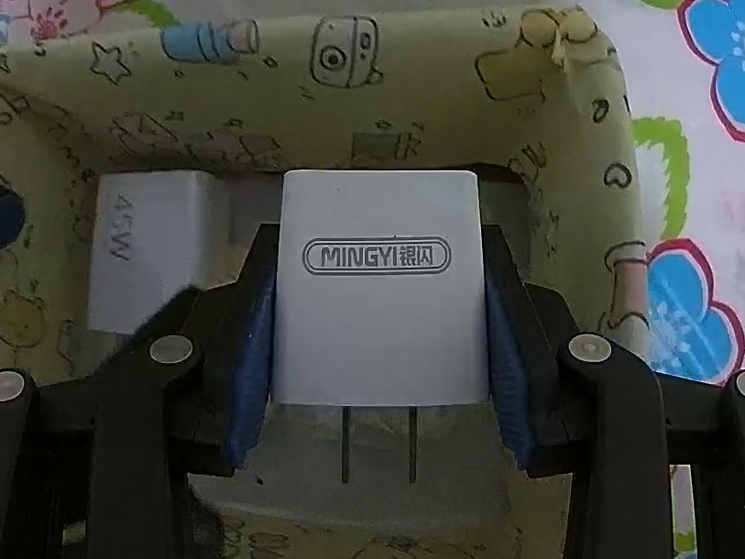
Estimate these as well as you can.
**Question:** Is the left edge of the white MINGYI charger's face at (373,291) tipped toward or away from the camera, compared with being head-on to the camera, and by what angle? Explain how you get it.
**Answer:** Normal (right, down, forward): [-0.02, -0.20, -0.98]
Result: Away from the camera by 1°.

